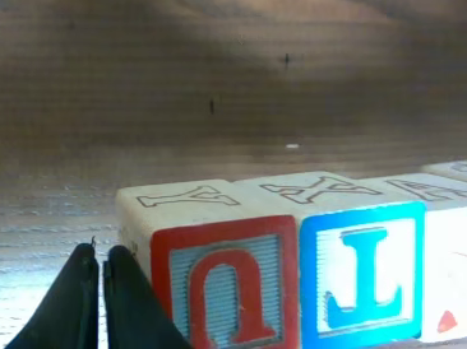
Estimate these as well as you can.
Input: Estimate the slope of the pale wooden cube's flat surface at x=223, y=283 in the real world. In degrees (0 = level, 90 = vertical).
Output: 7°
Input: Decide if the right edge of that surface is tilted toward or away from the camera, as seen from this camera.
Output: Away from the camera
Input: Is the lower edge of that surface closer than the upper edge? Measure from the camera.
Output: No
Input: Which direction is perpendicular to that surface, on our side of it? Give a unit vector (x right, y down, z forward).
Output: x=0.45, y=0.19, z=-0.88
